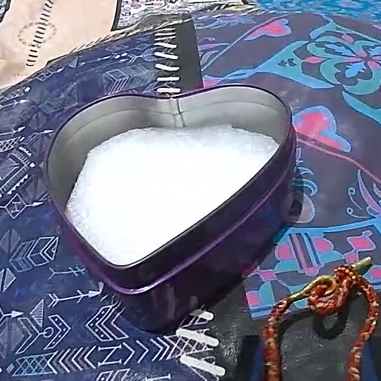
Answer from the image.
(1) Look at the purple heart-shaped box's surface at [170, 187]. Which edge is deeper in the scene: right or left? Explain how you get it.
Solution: Normal (right, down, forward): (-0.21, -0.75, -0.62)
Result: Left
